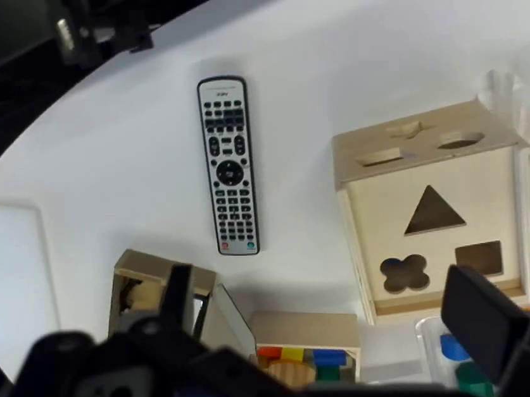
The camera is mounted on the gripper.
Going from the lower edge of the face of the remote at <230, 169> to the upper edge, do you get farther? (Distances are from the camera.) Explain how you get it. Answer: Normal (right, down, forward): [-0.09, 0.40, -0.91]
Result: no
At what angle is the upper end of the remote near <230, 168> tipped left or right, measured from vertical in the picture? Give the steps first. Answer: Ends: upper <220, 76>; lower <239, 256>
Result: 6 degrees left
